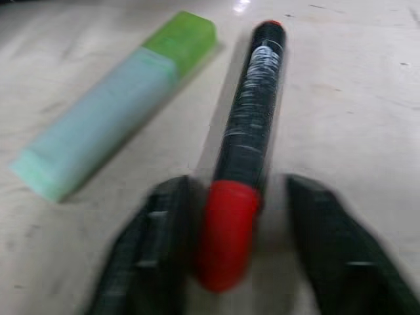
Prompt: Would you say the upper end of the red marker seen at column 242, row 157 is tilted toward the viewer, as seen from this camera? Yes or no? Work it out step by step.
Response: Ends: upper column 270, row 20; lower column 214, row 291
Axis, lower to upper (right, down, forward): [0.24, -0.83, 0.51]
Result: no

